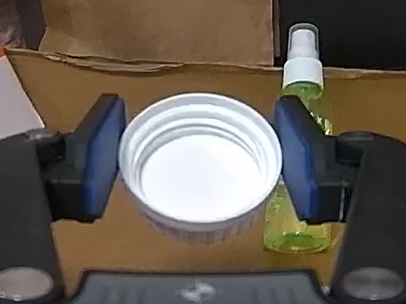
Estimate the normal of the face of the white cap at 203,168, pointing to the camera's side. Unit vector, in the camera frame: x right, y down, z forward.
x=0.04, y=-0.31, z=-0.95
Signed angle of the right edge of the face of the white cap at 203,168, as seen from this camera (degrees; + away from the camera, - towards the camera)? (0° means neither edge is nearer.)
3
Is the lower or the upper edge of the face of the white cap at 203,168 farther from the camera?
Upper
